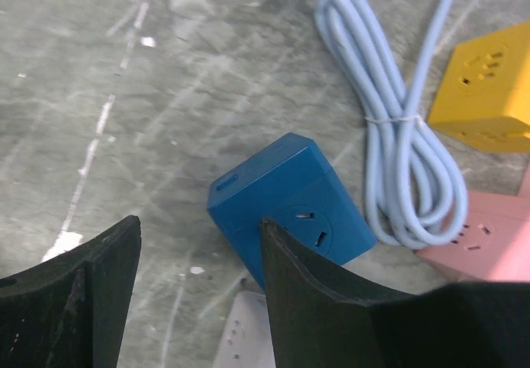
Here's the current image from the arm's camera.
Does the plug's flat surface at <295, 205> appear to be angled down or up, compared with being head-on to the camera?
down
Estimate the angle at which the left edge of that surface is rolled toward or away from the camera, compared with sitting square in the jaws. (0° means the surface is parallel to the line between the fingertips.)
0 deg
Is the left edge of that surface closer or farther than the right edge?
closer
